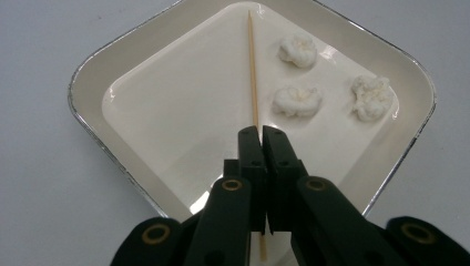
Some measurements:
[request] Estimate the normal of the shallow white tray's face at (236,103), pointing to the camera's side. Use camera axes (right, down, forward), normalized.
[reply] x=0.03, y=-0.44, z=-0.90
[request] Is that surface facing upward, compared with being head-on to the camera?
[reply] Yep
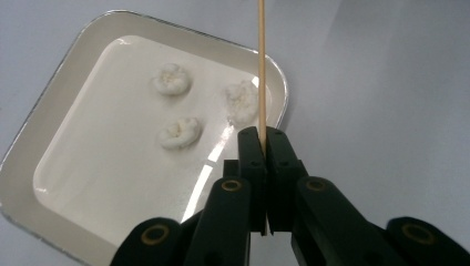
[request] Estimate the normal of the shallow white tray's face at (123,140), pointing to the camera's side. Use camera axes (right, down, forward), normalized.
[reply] x=-0.11, y=-0.22, z=-0.97
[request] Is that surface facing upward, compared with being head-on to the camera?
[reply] Yep
